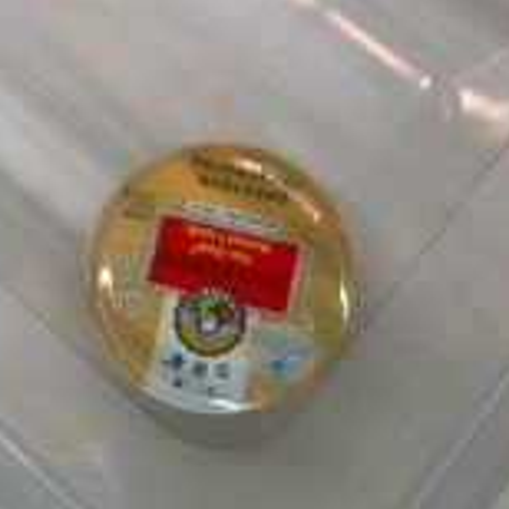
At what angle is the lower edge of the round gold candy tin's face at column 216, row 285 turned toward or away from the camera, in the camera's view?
1° toward the camera.
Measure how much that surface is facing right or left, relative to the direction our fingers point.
1° left.
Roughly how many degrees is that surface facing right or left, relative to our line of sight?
1° right.
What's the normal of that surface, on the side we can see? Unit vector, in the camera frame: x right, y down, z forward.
x=0.08, y=-0.07, z=-0.99
